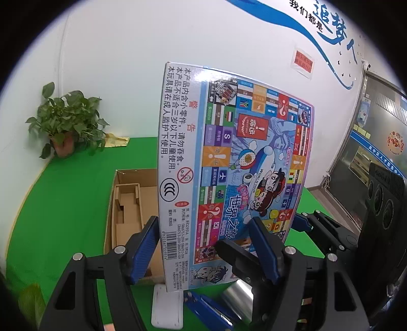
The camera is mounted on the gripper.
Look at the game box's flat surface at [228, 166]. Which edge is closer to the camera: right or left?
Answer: the left edge
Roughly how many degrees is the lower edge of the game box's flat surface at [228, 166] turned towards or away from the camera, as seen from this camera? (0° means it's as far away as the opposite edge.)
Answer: away from the camera by 14°
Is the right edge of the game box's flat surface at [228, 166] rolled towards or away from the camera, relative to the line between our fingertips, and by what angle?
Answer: away from the camera by 16°
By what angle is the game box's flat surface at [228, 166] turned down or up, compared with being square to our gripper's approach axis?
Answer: down by 1°
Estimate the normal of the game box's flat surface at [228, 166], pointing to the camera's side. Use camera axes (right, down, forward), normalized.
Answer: (0.28, 0.21, -0.94)
